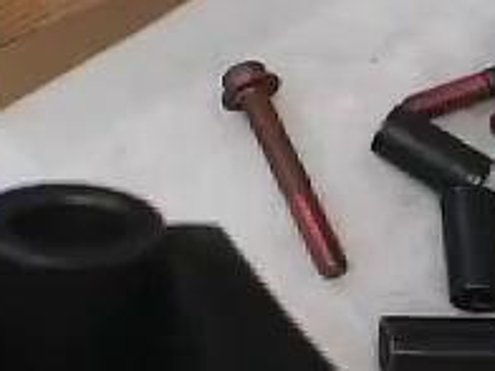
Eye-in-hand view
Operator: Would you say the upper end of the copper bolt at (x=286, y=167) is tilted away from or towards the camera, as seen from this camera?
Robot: away
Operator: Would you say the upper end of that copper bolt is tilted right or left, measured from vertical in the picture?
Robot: left
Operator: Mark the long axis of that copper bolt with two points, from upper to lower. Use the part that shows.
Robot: (x=237, y=64) and (x=337, y=276)
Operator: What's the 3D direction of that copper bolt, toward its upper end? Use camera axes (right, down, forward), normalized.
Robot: (-0.37, -0.86, 0.34)
